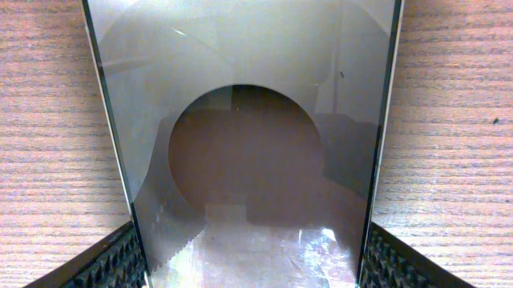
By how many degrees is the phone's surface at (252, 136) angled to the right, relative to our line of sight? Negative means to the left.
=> -2
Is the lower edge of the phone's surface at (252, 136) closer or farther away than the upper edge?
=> Farther away
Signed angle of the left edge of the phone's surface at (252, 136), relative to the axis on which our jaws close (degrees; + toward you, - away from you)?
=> 0
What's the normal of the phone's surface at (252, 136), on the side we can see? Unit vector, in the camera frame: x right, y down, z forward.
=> (-0.02, 0.35, -0.94)
